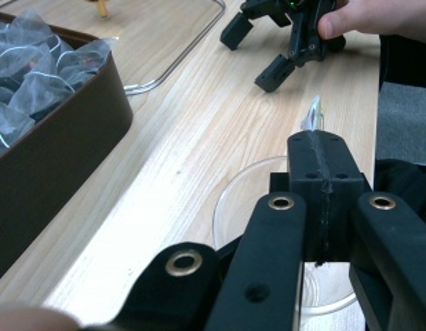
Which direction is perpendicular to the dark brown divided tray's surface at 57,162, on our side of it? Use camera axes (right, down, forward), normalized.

[0.92, 0.26, -0.29]

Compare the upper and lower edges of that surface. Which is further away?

lower

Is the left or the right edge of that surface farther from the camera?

right

